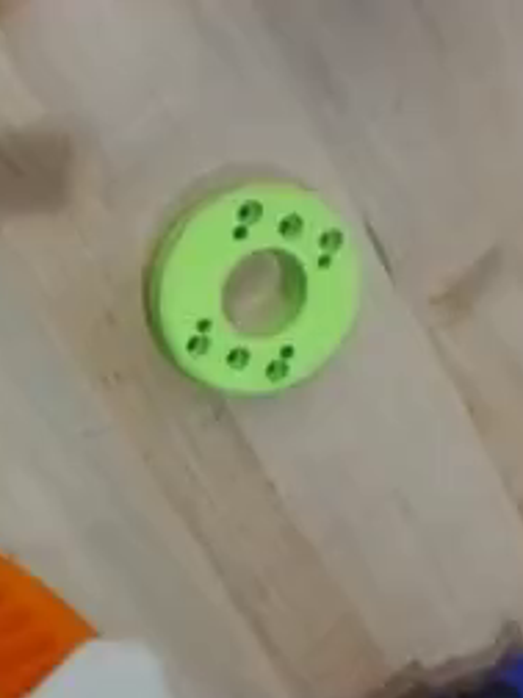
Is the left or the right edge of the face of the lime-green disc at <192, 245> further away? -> Right.
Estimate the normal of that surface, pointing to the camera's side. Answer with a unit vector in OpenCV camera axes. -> (0.43, 0.17, -0.89)
